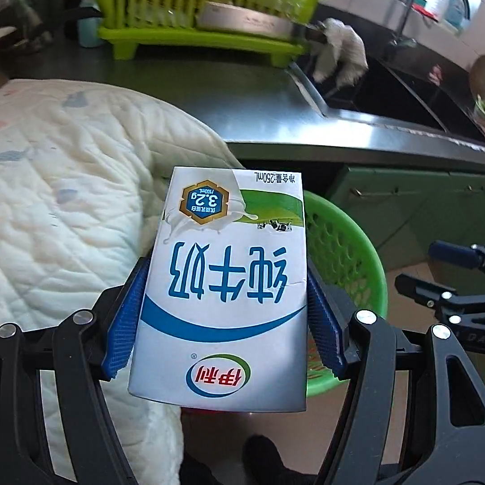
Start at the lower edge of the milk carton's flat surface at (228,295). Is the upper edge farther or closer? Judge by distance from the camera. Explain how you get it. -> Normal (right, down, forward): x=0.01, y=-0.42, z=-0.91
Result: farther
